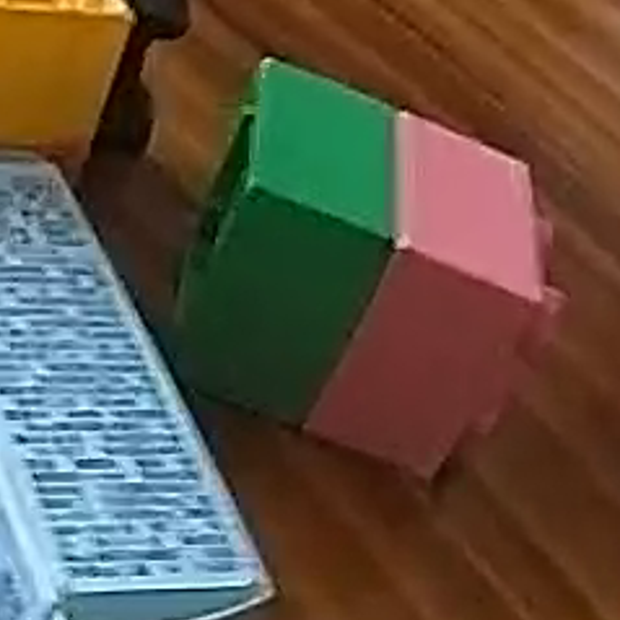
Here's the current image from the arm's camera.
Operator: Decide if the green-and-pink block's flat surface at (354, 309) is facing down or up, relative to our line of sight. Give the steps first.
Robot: Normal (right, down, forward): [-0.07, 0.58, -0.81]
Result: Down
